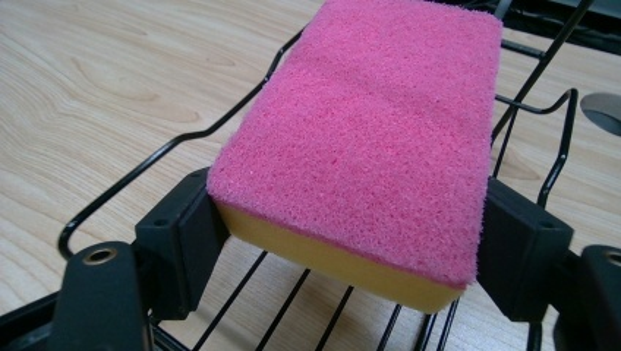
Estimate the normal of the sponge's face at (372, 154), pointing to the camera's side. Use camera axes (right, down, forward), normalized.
[-0.03, -0.49, -0.87]
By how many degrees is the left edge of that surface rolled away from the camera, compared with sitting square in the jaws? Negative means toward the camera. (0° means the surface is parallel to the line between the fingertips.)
2
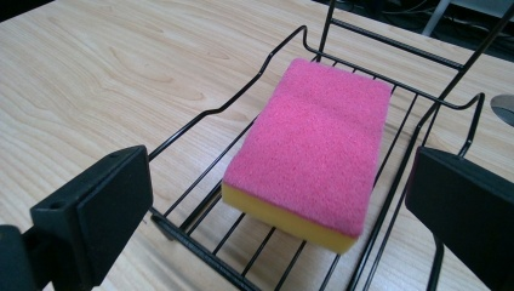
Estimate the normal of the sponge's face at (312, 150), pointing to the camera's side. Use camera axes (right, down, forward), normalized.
[0.03, -0.59, -0.81]
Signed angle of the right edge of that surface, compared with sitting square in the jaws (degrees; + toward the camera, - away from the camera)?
-1
